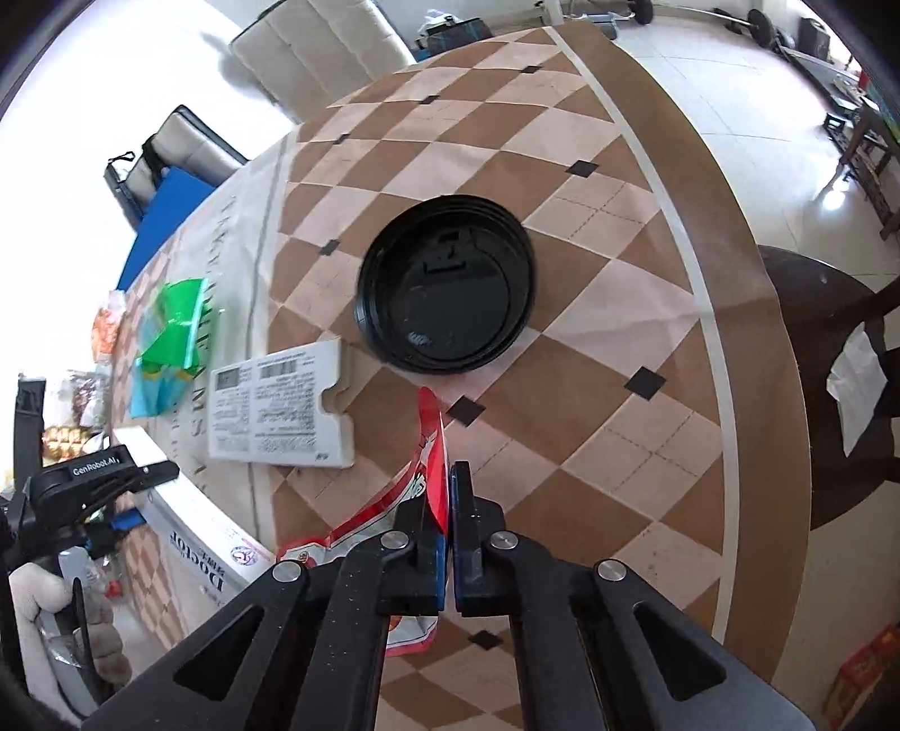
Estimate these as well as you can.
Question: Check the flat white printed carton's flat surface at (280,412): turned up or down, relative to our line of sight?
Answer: up

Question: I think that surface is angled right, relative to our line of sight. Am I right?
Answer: nope

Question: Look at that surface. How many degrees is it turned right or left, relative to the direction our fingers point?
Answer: 24° left

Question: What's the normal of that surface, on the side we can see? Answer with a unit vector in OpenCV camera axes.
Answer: [-0.36, -0.21, -0.91]

